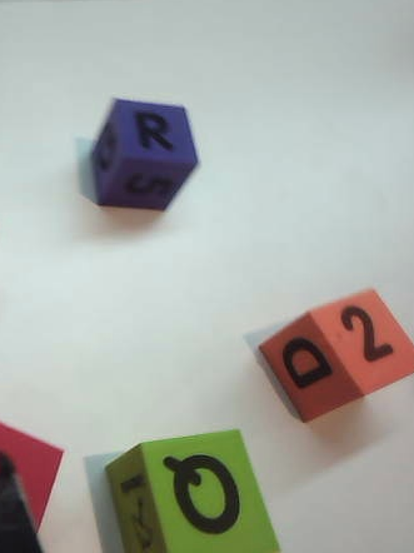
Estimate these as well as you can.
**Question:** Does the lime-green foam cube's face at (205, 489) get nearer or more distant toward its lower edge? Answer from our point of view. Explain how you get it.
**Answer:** Normal (right, down, forward): [0.43, -0.50, -0.75]
Result: Nearer

